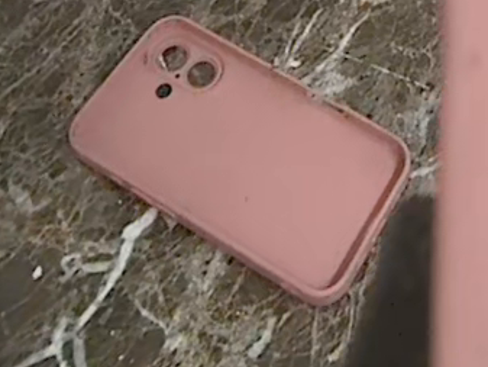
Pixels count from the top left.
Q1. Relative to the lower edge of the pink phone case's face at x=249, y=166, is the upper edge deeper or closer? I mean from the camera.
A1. Deeper.

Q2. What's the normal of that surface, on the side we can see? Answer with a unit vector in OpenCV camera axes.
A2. (-0.10, -0.49, -0.87)

